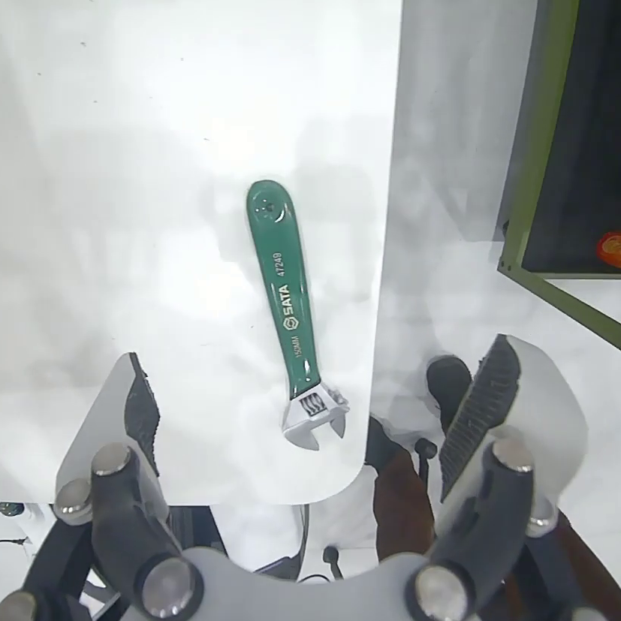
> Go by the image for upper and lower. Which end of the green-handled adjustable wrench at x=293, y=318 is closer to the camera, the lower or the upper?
Upper
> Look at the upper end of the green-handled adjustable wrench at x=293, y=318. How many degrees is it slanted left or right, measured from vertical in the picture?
12 deg left
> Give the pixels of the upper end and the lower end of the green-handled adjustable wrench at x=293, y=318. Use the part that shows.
x=264, y=180 and x=319, y=448
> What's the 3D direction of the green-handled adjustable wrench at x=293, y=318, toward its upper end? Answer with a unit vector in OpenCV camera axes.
(-0.16, -0.90, -0.41)
